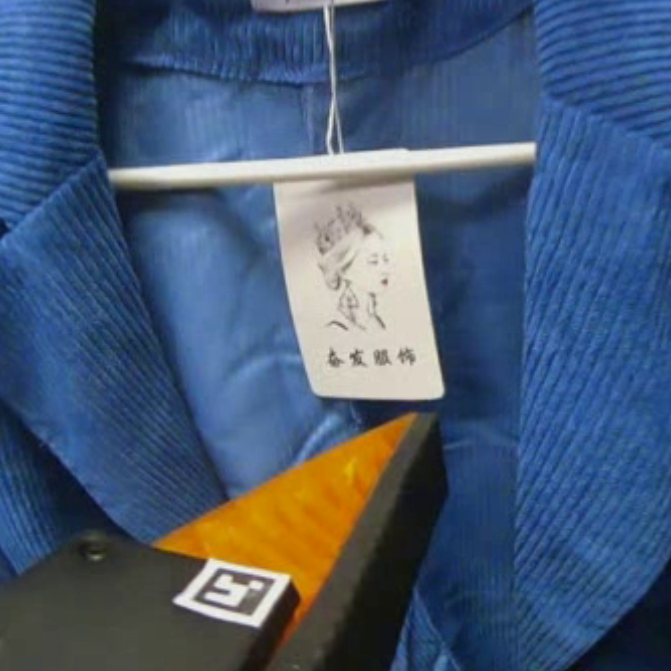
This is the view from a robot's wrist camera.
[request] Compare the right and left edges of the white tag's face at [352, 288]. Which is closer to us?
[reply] the right edge
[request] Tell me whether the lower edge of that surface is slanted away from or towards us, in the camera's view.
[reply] away from us
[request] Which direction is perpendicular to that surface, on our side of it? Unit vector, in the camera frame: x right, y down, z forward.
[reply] [-0.28, 0.30, -0.91]
